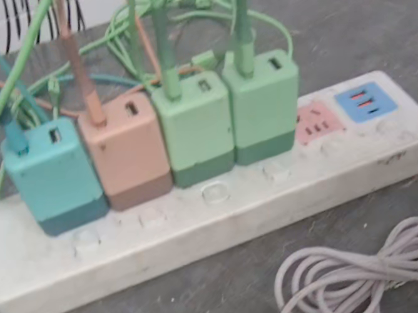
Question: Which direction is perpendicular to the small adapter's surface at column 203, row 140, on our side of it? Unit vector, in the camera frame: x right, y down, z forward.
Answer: (0.36, 0.48, -0.80)

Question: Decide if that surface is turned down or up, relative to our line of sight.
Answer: Down.

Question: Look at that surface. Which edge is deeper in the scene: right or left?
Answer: The right edge.

